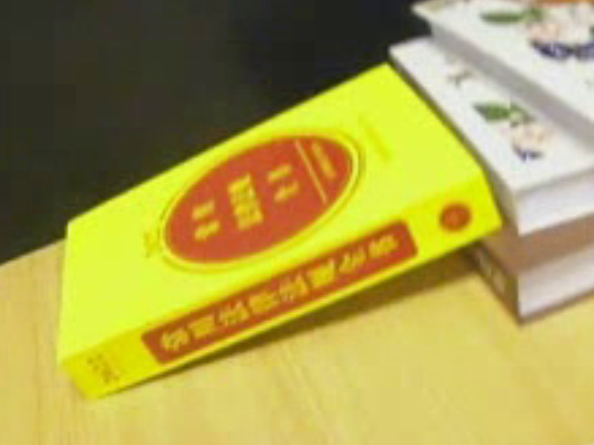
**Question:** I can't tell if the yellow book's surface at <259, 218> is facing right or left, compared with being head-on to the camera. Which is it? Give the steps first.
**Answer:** Normal (right, down, forward): [-0.40, -0.74, -0.54]
Result: left

